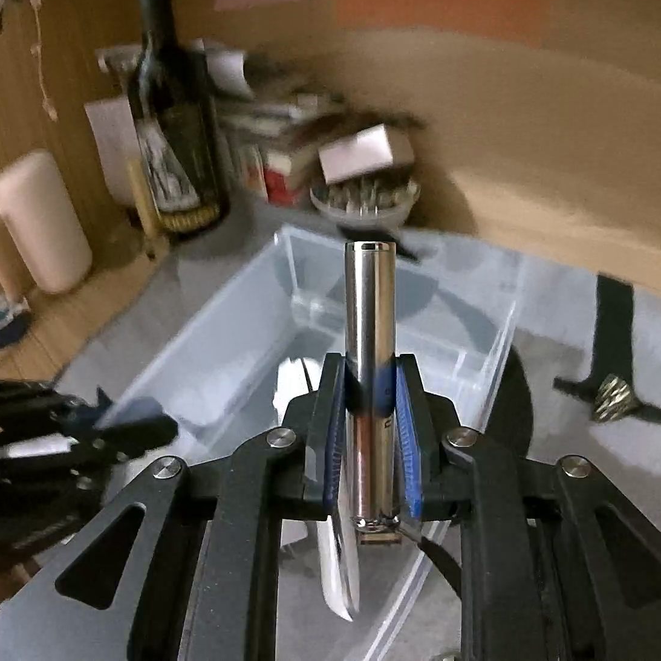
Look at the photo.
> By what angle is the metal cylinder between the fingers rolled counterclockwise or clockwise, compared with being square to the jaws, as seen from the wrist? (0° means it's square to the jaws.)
counterclockwise by 1°
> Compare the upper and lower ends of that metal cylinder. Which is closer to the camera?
the upper end
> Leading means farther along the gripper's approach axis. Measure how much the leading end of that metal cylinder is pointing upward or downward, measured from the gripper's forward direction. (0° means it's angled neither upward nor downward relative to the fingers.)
upward by 73°
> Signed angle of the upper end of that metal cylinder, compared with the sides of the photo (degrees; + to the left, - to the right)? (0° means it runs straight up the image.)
0
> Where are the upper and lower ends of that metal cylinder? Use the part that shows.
[370, 241] and [371, 531]
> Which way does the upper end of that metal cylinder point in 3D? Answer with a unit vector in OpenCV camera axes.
(-0.01, -0.99, -0.11)
